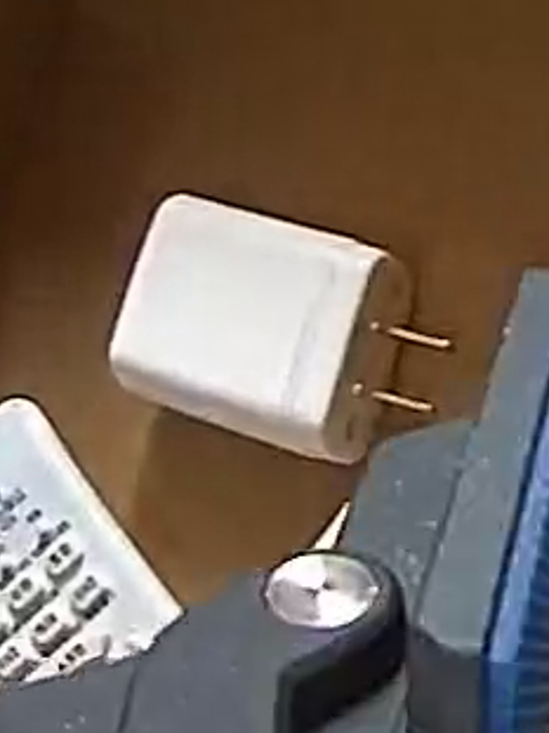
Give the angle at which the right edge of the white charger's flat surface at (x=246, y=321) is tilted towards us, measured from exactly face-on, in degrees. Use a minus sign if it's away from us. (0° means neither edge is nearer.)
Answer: 26
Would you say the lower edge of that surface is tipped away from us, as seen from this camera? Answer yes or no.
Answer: no
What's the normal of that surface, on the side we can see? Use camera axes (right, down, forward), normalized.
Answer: [-0.41, -0.20, -0.89]
